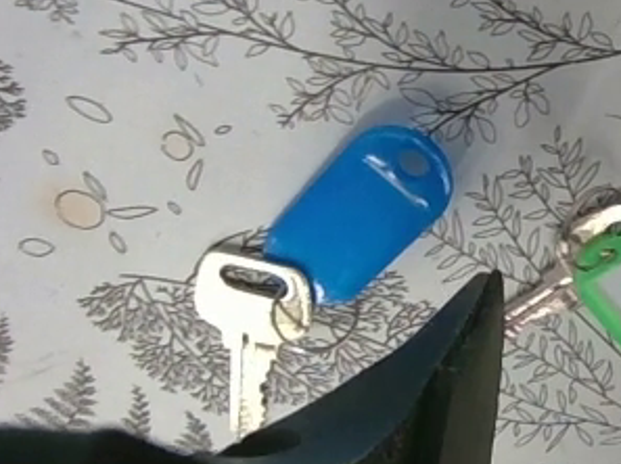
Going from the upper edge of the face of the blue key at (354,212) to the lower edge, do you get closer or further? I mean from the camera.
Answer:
Further
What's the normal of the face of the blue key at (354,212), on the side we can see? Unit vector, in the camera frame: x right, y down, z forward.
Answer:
[-0.33, 0.48, -0.81]
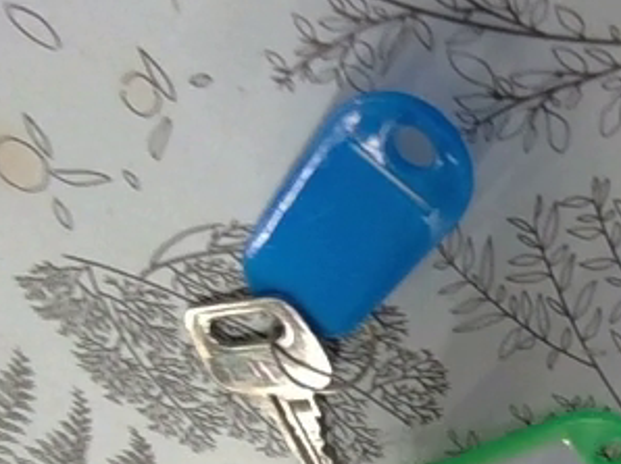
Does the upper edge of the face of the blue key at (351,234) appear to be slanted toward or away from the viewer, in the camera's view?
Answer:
Toward
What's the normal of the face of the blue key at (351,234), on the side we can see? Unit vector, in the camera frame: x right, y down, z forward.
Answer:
[-0.39, 0.44, -0.81]
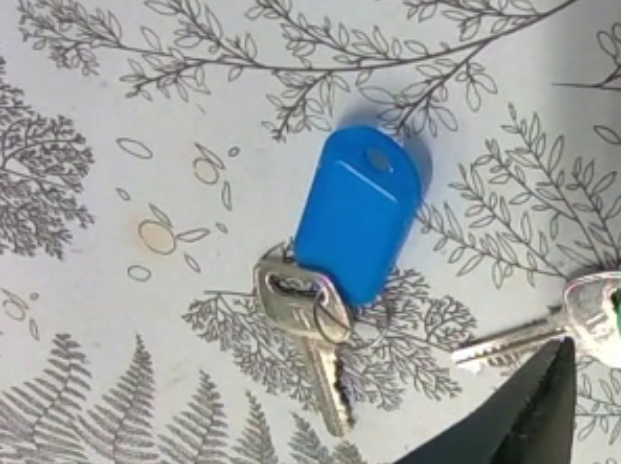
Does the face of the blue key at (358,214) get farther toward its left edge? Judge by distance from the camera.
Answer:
Yes
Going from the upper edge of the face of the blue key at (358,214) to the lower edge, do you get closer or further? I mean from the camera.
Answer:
Further
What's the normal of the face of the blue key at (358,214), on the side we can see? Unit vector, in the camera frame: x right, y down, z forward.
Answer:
[-0.58, 0.47, -0.67]
